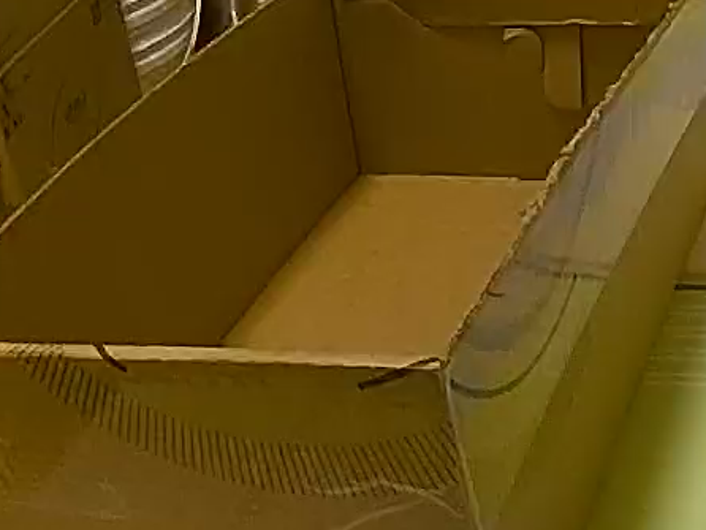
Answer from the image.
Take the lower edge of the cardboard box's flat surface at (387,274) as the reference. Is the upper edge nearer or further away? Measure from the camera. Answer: Further away
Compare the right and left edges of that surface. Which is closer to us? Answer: The right edge
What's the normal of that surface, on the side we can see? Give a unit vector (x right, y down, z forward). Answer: [-0.22, -0.84, -0.50]
